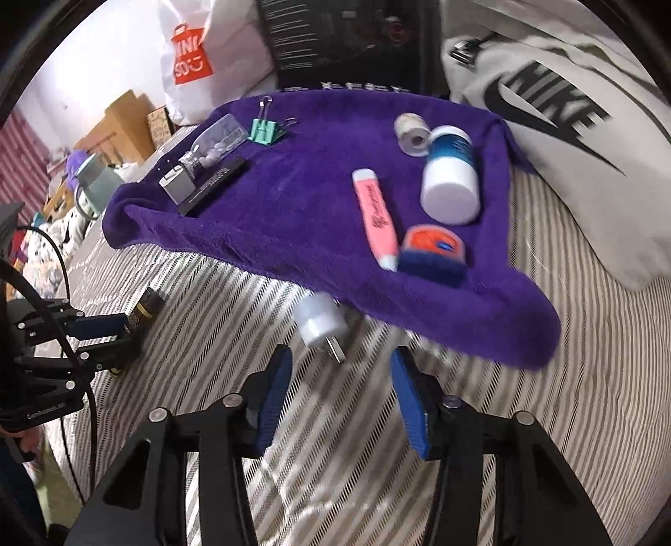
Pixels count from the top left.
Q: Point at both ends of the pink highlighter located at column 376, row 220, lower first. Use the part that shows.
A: column 390, row 272 and column 361, row 168
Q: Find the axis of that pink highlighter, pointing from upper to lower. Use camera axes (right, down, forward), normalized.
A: x=0.12, y=0.86, z=-0.50
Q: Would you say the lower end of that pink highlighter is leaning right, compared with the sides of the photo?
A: Yes
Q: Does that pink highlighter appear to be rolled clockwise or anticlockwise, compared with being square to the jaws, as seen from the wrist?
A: Anticlockwise
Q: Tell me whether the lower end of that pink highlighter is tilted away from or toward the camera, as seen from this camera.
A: Toward
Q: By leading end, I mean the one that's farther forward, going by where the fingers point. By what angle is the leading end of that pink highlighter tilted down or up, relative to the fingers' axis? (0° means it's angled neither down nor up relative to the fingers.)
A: Up by 48°
